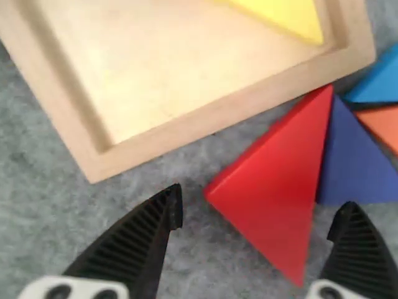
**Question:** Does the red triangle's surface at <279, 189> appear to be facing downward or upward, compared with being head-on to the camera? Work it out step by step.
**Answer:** Normal (right, down, forward): (0.09, 0.28, -0.96)
Result: Down

